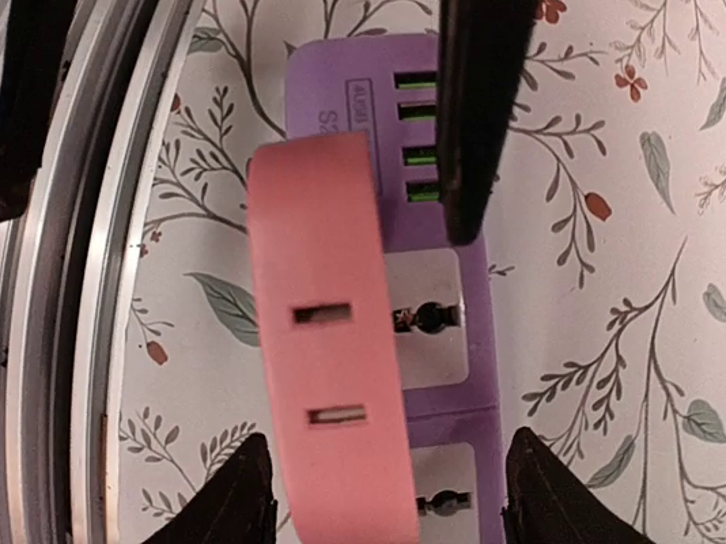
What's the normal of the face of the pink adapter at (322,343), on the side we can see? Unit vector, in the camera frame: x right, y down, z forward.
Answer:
x=-0.03, y=-0.07, z=-1.00
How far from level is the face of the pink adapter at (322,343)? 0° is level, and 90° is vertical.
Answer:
1°
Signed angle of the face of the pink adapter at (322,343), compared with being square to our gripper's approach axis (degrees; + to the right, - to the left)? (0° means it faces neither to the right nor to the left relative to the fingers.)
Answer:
2
